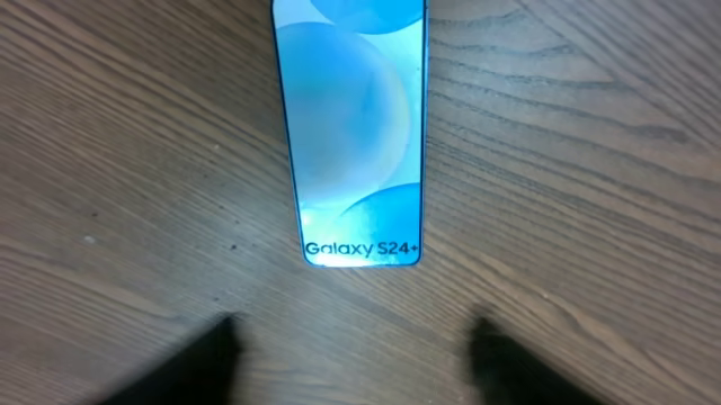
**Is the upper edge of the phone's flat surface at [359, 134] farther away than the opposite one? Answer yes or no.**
no

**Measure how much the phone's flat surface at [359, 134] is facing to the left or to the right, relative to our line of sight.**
4° left

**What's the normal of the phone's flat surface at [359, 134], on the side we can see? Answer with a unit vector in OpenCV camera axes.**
x=-0.06, y=0.43, z=-0.90

